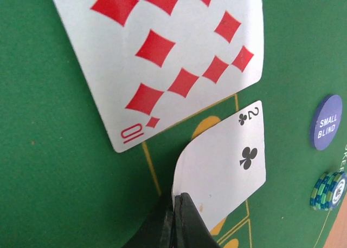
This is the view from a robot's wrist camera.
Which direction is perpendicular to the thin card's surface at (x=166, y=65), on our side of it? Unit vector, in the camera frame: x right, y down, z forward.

[0.55, 0.25, -0.80]

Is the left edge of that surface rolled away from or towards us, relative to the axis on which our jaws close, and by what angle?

34 degrees towards us

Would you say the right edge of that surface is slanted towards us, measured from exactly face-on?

nope

